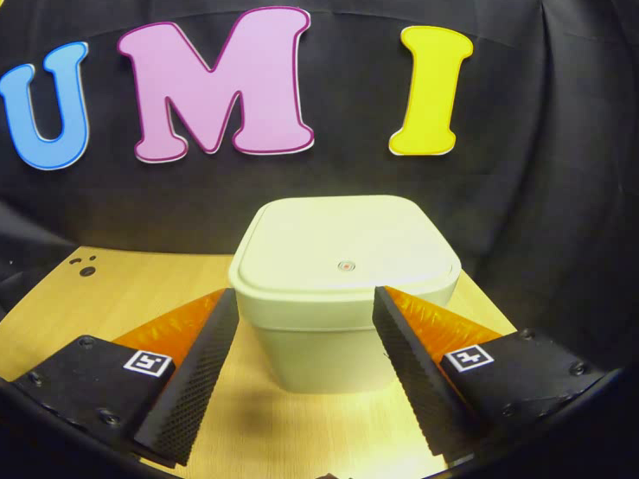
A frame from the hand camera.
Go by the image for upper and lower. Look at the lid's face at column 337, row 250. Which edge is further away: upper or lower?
Upper.

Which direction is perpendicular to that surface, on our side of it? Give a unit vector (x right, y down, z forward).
(-0.02, -0.84, -0.55)

